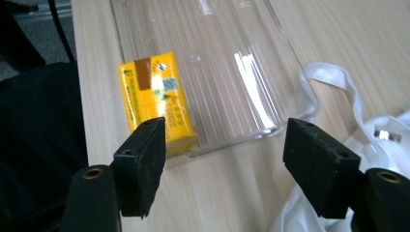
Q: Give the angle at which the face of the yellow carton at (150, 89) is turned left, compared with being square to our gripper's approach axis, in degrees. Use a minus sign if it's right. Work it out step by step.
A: Normal (right, down, forward): x=-0.04, y=-0.26, z=-0.96
Fingers: x=-0.01, y=-0.31, z=0.95
Result: 3
